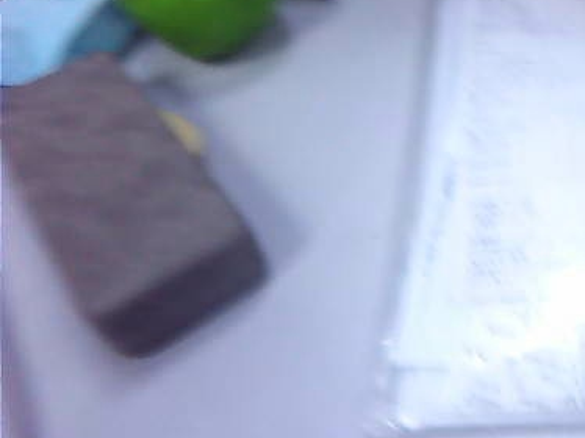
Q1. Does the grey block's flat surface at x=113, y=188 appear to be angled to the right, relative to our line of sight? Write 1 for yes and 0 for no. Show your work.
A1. Normal (right, down, forward): (-0.27, -0.63, -0.73)
Result: 0

